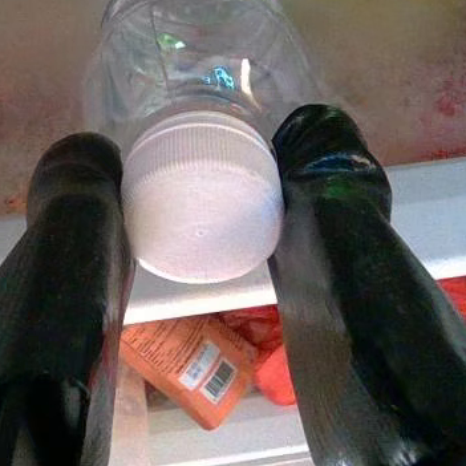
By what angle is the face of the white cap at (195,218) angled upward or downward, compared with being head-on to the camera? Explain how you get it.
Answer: Normal (right, down, forward): x=0.04, y=0.47, z=-0.88
Result: 27 degrees down
